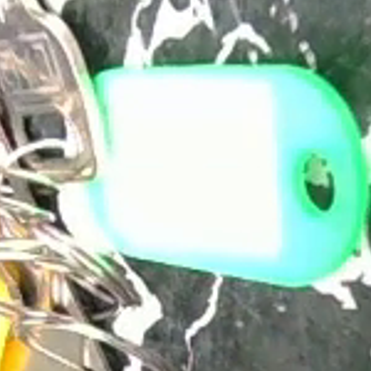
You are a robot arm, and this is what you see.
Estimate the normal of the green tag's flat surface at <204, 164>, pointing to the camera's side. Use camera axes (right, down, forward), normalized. (-0.75, 0.17, -0.64)
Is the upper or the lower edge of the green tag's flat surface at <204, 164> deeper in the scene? Lower
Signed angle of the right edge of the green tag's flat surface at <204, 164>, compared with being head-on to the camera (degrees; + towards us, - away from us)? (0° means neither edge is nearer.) 48
